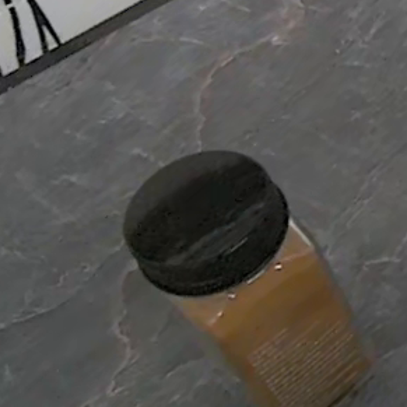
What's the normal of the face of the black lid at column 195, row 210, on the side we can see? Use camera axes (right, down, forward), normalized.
[-0.36, -0.49, -0.79]

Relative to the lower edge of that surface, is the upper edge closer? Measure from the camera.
No.

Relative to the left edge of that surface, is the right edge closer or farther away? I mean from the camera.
Closer.

